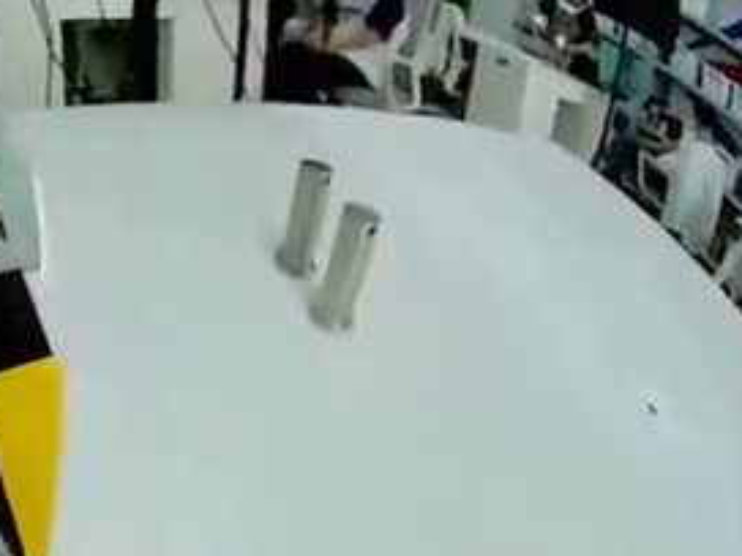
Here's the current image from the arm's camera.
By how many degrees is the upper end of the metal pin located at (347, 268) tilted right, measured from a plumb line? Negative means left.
1
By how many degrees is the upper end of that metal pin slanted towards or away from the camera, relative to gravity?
1 degree away
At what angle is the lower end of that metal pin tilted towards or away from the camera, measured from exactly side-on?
27 degrees away
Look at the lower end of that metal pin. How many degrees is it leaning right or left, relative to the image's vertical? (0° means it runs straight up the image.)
17 degrees left
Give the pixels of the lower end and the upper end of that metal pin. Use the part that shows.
(326, 329) and (365, 205)
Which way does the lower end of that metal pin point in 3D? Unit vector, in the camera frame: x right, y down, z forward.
[-0.33, 0.83, 0.44]
